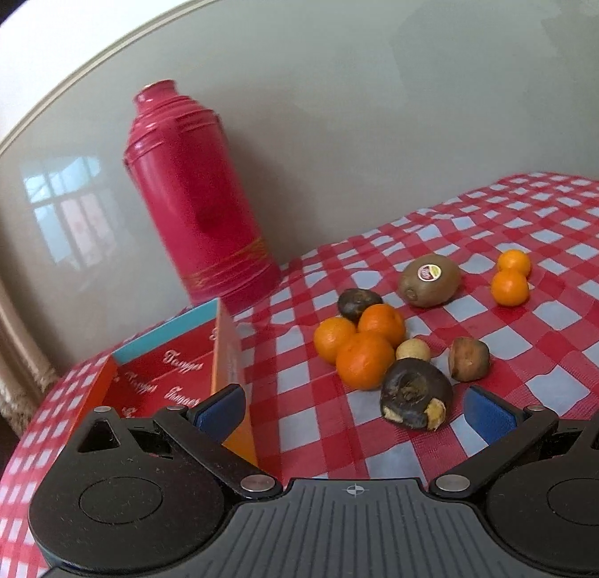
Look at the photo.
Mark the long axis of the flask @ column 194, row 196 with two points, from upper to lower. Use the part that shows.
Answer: column 155, row 82 and column 243, row 309
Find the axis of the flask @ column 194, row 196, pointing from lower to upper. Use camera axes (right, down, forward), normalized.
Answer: x=-0.34, y=-0.86, z=-0.38
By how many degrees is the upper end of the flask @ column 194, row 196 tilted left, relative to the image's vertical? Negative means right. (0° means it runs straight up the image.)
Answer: 21
